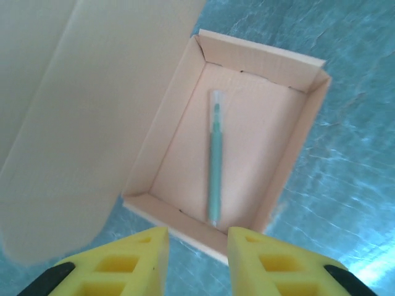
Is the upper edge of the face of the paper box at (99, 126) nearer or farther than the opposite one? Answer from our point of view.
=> Nearer.
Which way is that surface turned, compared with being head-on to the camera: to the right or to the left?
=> To the right.
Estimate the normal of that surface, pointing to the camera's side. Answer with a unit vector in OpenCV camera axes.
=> [0.89, 0.33, -0.31]
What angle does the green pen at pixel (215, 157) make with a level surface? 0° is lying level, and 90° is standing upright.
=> 1°.
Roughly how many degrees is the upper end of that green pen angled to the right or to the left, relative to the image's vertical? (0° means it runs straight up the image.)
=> 2° to the right.
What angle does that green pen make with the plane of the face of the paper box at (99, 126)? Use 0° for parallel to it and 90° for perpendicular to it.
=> 19°.
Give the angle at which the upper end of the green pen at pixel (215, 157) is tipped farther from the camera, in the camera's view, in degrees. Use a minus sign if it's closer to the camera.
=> 5
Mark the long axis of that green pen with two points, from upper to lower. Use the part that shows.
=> (218, 90) and (213, 226)
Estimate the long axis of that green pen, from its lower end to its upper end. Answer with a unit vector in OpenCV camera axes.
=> [0.04, -0.99, 0.12]
